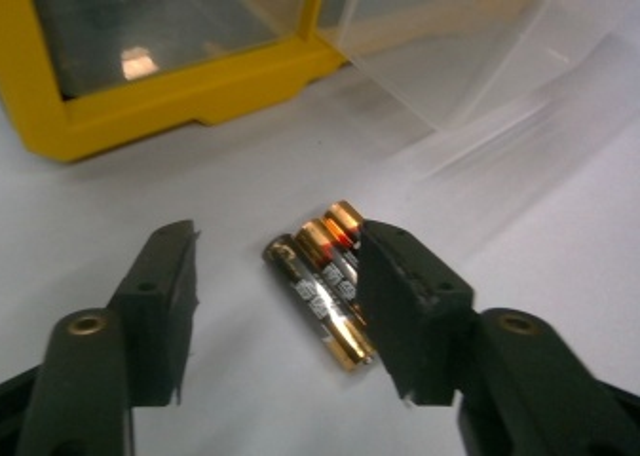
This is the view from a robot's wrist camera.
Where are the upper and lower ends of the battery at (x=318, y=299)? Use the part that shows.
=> (x=274, y=239) and (x=364, y=365)
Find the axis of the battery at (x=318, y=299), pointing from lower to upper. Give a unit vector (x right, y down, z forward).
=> (-0.57, -0.73, 0.37)
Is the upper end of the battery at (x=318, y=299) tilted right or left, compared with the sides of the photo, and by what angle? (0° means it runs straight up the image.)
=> 35 degrees left
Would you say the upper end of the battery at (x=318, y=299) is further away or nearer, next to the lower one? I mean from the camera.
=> Further away
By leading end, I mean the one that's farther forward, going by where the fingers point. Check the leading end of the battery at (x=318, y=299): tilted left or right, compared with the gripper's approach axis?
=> Left
